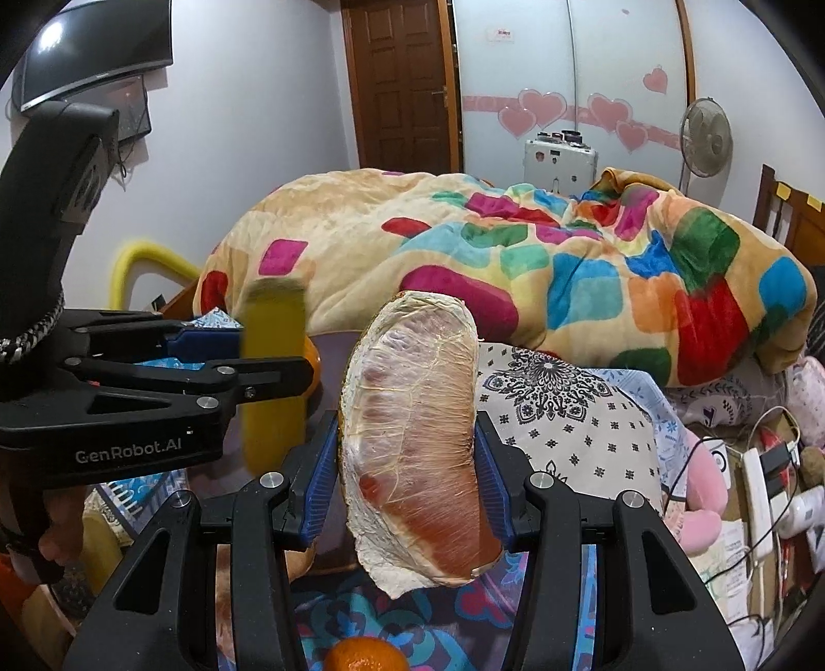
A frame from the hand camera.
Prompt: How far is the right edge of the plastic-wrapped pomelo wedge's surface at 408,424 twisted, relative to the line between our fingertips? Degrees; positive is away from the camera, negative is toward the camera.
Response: 1

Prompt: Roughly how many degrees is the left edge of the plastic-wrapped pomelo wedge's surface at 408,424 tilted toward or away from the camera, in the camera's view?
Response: 2° toward the camera.

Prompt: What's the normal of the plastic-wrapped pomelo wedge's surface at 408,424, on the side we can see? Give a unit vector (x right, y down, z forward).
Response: (0.05, -0.40, -0.91)

